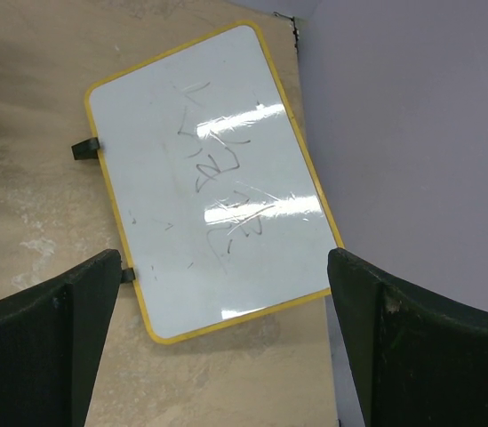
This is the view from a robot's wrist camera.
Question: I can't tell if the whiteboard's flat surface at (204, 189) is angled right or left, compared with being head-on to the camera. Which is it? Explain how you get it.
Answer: Normal (right, down, forward): [-0.13, -0.12, -0.98]
Result: left

